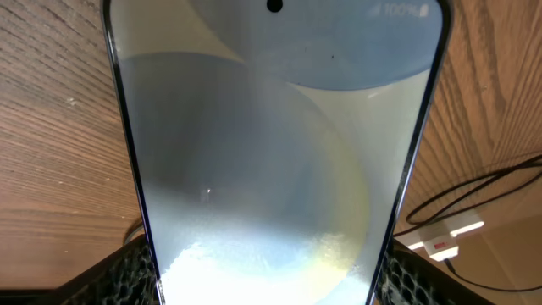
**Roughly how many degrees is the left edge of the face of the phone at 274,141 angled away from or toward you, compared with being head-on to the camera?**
3 deg away from me

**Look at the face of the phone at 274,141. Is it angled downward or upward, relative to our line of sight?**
downward

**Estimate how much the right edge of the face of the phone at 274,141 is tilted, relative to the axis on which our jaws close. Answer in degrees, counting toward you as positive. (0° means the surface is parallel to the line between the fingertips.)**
4

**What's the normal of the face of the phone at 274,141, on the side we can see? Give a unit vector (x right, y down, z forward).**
[-0.07, 0.40, -0.92]

